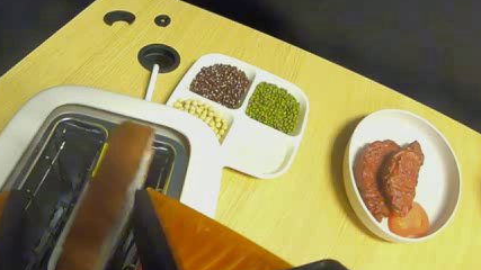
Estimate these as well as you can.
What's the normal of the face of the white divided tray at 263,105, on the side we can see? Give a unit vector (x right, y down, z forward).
(0.32, -0.53, -0.79)
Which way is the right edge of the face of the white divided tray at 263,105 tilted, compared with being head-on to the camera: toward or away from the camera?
Away.
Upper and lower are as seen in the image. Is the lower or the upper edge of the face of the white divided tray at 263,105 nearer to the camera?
The lower edge.
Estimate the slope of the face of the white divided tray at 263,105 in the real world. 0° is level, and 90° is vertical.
2 degrees.
